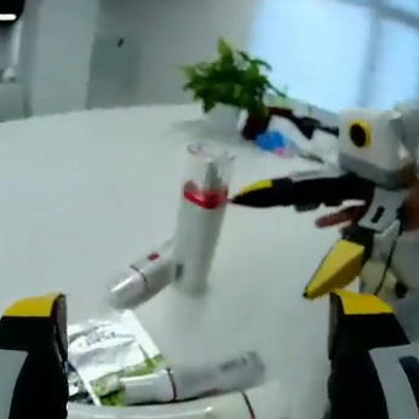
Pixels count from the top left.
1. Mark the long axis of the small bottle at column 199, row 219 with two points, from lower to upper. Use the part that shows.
column 185, row 293 and column 213, row 145
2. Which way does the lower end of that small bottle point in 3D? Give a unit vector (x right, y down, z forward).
[-0.18, 0.89, 0.42]
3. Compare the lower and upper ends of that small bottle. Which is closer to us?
The upper end.
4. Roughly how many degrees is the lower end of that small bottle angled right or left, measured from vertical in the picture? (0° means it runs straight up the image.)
11° left.
